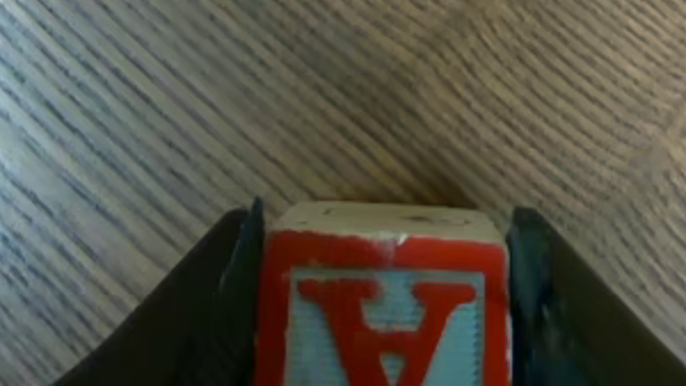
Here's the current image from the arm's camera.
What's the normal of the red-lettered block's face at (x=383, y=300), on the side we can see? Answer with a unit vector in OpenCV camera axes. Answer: x=-0.04, y=0.18, z=-0.98
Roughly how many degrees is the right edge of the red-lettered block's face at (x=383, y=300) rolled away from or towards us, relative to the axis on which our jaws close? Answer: away by 1°
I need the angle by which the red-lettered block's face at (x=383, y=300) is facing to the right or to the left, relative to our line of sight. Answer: 0°
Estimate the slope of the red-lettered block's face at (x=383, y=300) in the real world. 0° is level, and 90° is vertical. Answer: 6°
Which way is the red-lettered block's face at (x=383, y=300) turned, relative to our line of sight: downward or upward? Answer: down
